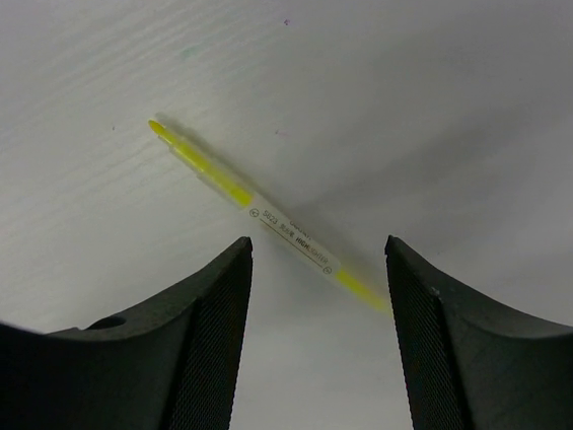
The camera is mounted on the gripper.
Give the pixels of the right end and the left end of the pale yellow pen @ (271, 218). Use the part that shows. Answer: (387, 313) and (150, 119)
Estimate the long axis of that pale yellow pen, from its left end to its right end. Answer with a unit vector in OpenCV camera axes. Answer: [0.72, 0.61, 0.33]
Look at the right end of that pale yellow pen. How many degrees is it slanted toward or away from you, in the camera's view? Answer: away by 21 deg
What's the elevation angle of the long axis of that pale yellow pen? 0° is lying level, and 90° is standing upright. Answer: 0 deg
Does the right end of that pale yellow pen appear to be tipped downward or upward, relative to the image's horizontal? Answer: down
